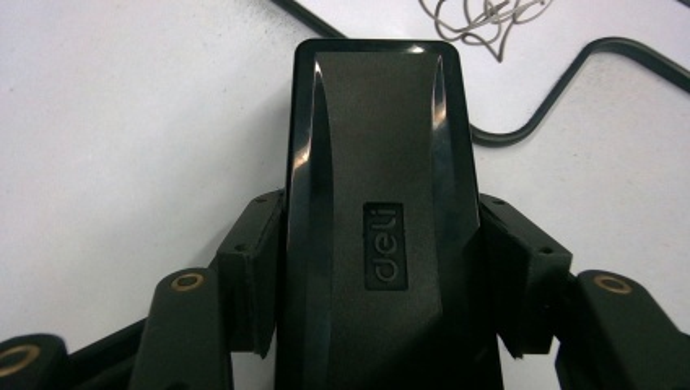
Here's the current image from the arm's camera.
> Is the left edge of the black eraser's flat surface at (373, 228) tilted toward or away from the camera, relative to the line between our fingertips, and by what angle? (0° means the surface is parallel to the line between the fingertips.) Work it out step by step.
Normal (right, down, forward): [0.03, -0.31, -0.95]
Line between the fingertips: [1.00, 0.00, 0.00]
Result: 2° toward the camera.
